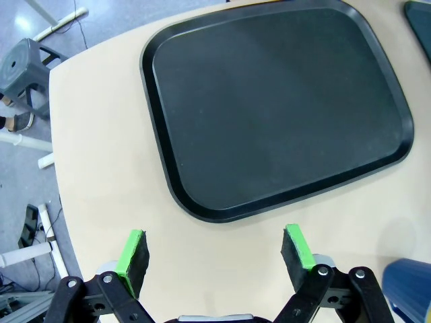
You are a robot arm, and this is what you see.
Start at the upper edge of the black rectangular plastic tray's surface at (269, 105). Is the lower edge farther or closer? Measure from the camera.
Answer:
Closer.
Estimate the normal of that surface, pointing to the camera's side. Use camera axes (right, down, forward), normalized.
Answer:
x=-0.05, y=-0.10, z=-0.99
